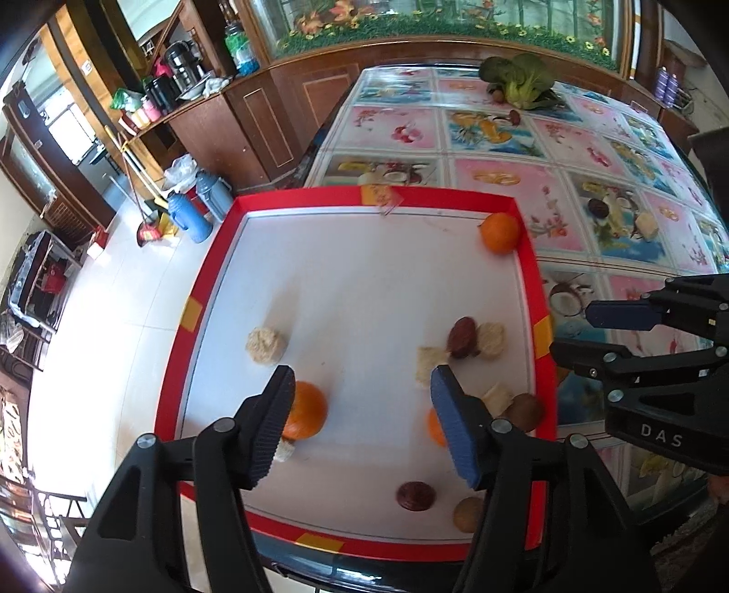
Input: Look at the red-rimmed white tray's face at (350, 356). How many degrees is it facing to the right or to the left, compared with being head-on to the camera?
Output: Left by 10°
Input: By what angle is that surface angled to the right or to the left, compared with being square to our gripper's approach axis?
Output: Left by 11°
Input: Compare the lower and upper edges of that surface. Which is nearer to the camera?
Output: Lower
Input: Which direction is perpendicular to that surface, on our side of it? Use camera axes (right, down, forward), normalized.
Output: (-0.12, -0.47, -0.87)
